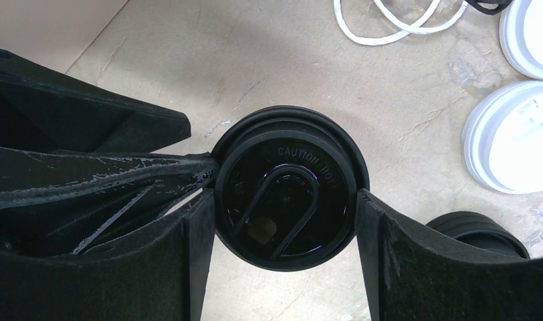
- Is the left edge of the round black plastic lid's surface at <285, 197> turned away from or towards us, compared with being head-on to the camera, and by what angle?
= 1 deg away from us.
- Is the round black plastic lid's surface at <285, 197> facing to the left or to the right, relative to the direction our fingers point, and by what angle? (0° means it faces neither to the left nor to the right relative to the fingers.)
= 1 deg to the left.
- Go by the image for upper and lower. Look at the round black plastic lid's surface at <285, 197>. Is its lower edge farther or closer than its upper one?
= Farther.
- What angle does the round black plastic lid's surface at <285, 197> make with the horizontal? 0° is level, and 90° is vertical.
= 3 deg.
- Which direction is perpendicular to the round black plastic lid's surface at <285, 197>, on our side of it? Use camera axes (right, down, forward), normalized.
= (-0.07, 0.23, -0.97)
